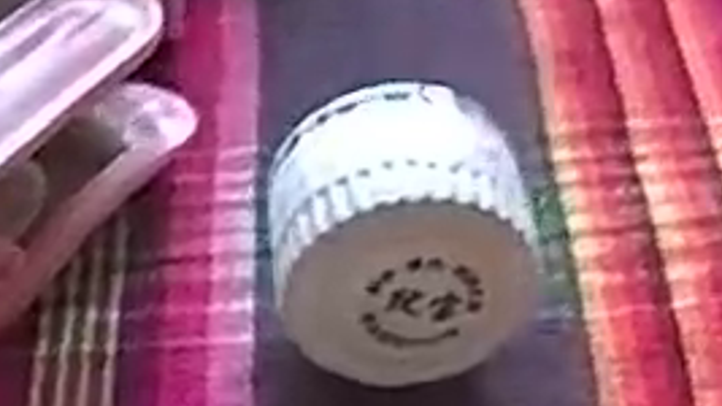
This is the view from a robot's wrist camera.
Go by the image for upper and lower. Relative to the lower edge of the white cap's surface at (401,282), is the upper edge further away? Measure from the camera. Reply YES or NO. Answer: NO
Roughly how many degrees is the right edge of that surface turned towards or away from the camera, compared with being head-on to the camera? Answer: Away by 12 deg
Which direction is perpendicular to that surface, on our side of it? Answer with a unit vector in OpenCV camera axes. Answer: [0.14, 0.56, -0.81]
